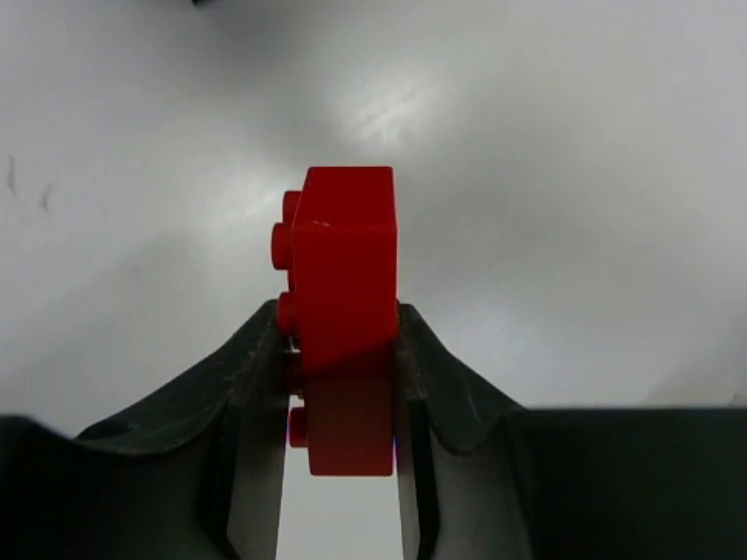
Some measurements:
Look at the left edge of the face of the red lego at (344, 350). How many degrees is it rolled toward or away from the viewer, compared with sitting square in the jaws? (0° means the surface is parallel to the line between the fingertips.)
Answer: 0 degrees.
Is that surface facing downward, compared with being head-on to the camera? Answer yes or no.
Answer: Yes.
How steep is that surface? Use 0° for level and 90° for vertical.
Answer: 33 degrees.
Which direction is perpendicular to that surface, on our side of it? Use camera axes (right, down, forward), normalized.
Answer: x=0.01, y=0.48, z=-0.88
